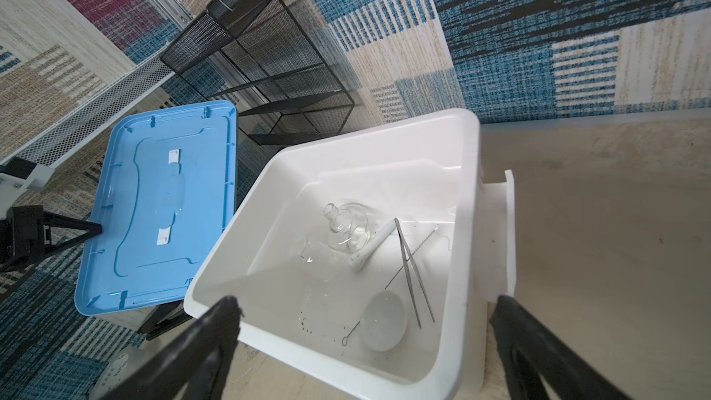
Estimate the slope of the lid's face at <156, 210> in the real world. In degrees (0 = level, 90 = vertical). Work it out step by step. Normal (right, down, forward): (-0.07, -0.29, -0.96)
Up: (-0.51, -0.57, -0.64)
Result: 36 degrees
